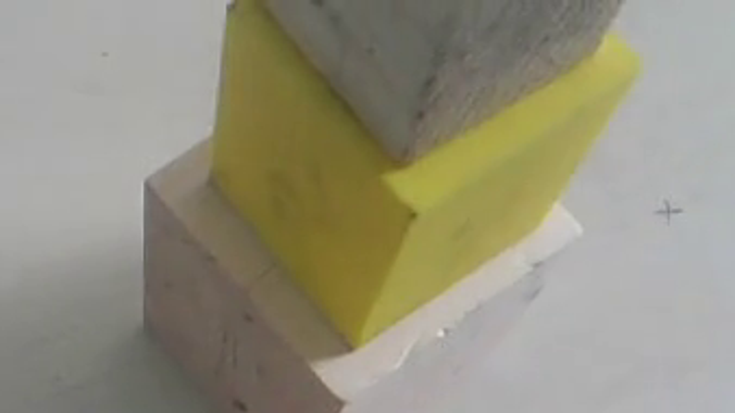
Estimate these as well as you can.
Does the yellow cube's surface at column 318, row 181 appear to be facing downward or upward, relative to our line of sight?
downward
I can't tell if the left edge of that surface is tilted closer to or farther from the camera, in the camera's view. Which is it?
farther from the camera
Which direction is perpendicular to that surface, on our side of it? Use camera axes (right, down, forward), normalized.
x=-0.74, y=0.46, z=-0.49
